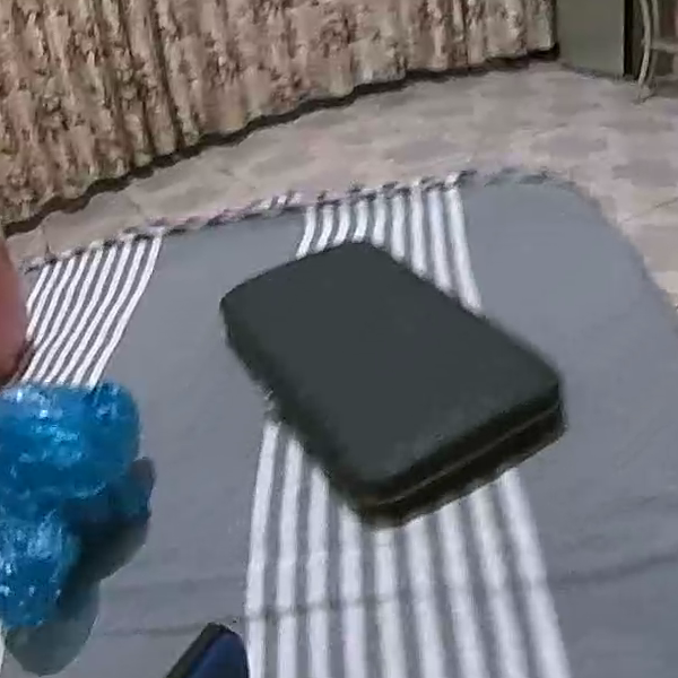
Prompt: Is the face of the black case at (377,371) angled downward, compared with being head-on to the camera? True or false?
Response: false

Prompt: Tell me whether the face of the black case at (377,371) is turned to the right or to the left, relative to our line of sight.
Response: left

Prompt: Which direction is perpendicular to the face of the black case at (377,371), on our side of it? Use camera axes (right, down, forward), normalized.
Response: (-0.23, -0.80, -0.55)

